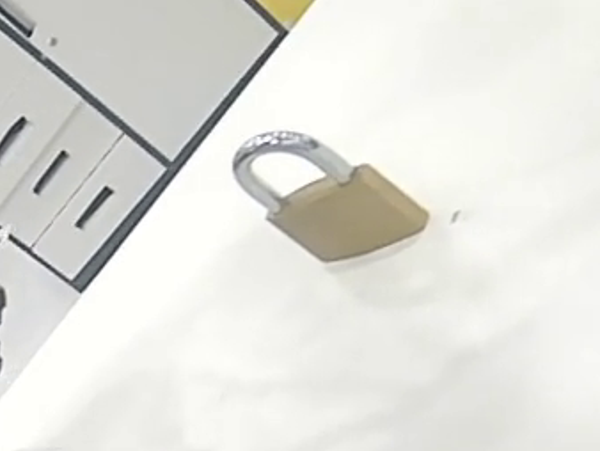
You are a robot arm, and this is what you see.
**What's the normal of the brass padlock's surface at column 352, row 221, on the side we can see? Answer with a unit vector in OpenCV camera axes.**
(-0.39, 0.61, -0.69)

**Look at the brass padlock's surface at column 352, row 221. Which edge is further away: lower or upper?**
Lower.

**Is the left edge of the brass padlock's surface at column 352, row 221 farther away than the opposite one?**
Yes.

